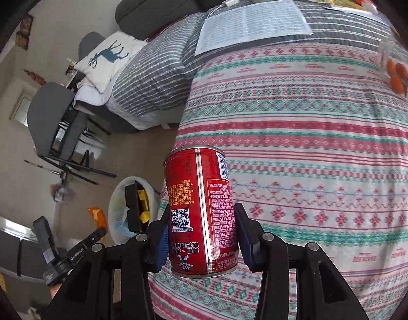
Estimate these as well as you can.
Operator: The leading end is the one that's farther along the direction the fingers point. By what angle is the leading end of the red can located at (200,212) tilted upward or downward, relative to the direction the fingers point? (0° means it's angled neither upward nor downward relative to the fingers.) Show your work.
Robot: Ends: upper (195,145); lower (205,277)
Axis, lower to upper (right, down, forward): x=-0.08, y=-0.93, z=0.35
Fingers: x=0.01, y=-0.21, z=0.98
Result: 57° up
